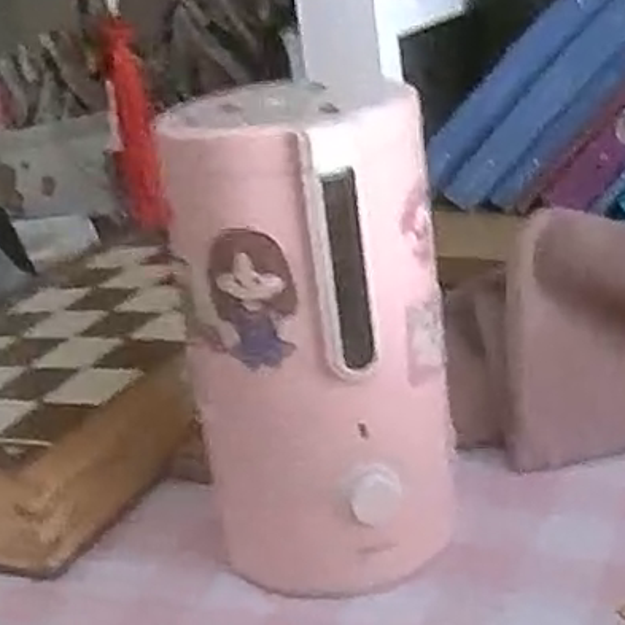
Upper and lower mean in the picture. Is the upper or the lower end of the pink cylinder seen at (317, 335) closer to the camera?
the upper end
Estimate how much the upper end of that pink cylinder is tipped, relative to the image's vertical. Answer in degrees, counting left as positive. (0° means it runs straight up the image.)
9
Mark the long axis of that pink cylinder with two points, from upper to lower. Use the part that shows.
(279, 81) and (356, 592)
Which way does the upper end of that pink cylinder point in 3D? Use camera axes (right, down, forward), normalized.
[-0.14, -0.92, -0.36]
